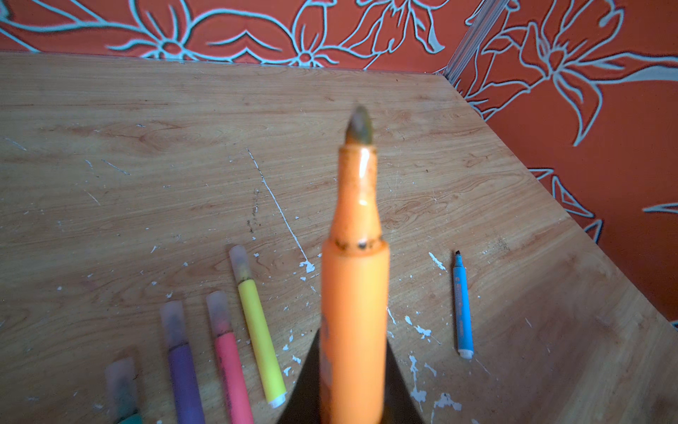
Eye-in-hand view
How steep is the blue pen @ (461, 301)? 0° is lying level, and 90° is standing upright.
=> 0°
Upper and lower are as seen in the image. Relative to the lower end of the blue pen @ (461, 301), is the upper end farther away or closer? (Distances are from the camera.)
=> farther away
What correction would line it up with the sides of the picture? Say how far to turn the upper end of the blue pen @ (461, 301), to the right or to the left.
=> turn it 5° right
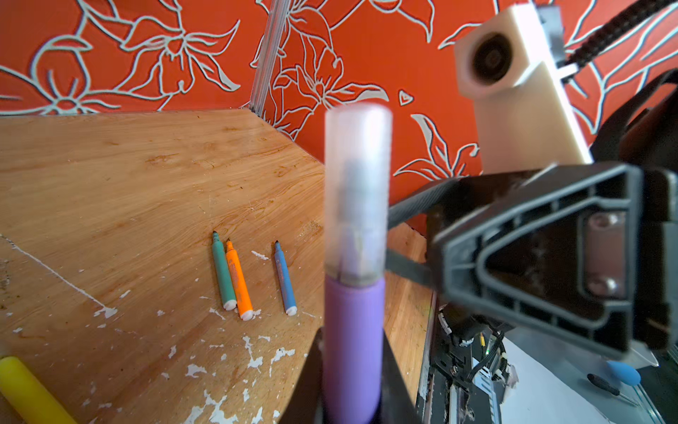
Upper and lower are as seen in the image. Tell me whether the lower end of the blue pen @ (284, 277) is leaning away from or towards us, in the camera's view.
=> towards
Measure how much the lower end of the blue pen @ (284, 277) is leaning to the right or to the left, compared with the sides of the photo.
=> 12° right
